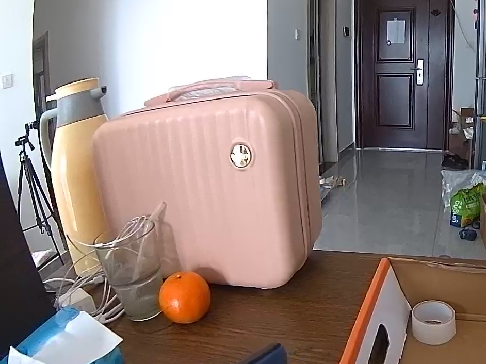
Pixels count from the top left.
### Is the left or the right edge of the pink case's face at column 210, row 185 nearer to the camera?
Right.

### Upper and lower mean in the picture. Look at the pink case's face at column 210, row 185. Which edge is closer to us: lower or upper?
Upper.

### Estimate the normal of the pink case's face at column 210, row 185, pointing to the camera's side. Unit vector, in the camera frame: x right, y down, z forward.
(-0.43, 0.30, -0.85)

